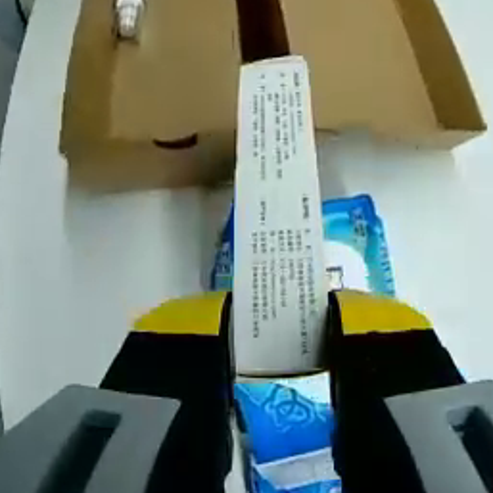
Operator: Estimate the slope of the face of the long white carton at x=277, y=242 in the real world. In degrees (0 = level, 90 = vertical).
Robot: 9°.
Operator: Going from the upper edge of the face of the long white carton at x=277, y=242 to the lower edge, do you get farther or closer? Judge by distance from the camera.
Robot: Closer.
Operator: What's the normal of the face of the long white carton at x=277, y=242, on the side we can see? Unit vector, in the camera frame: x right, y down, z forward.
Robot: x=-0.16, y=-0.24, z=-0.96
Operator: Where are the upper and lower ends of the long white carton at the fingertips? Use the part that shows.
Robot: x=277, y=58 and x=277, y=375
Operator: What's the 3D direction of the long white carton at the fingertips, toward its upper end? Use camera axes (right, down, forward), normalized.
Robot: x=0.03, y=-0.97, z=0.24
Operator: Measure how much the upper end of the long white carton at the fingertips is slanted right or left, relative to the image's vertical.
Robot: 0°.
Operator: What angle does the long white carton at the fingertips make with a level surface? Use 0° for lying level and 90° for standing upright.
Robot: 4°.
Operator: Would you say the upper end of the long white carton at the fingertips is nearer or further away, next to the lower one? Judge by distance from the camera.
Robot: Further away.
